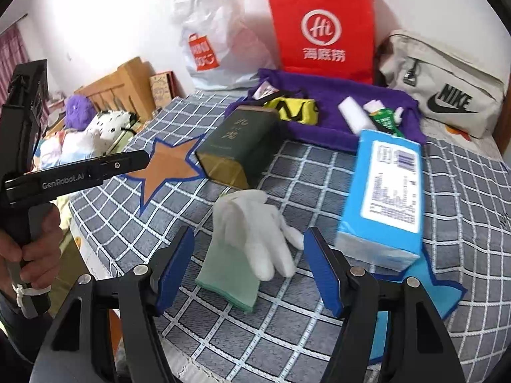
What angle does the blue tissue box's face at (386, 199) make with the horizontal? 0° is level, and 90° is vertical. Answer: 2 degrees.
